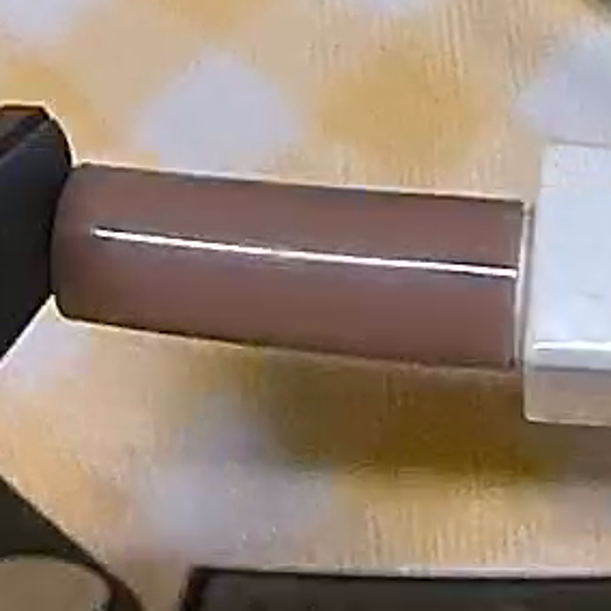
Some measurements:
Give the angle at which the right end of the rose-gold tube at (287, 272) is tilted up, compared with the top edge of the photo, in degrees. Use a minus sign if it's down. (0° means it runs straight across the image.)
-7
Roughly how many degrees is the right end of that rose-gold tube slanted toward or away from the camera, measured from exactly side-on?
Toward the camera by 12°
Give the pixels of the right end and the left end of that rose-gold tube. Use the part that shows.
(523, 298) and (52, 238)
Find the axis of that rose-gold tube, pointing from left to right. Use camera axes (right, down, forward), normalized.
[0.98, 0.12, -0.18]
